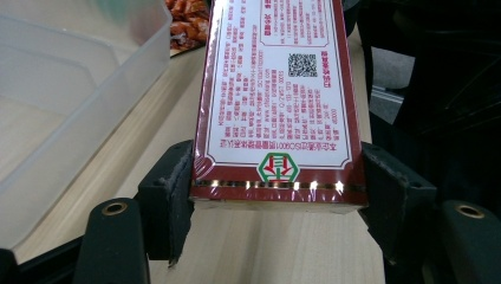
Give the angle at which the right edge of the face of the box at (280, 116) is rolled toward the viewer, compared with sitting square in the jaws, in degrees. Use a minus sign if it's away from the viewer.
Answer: 0
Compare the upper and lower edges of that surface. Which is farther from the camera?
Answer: upper
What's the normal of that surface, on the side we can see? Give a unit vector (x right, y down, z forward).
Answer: [-0.01, -0.39, -0.92]
